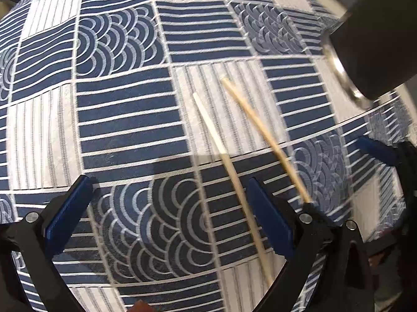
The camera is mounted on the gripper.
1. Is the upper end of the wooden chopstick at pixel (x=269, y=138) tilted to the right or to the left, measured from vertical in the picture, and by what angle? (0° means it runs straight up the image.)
left by 35 degrees
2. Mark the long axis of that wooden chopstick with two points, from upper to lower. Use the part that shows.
(x=222, y=78) and (x=309, y=204)
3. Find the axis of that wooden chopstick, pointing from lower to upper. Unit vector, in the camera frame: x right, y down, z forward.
x=-0.60, y=-0.80, z=-0.06
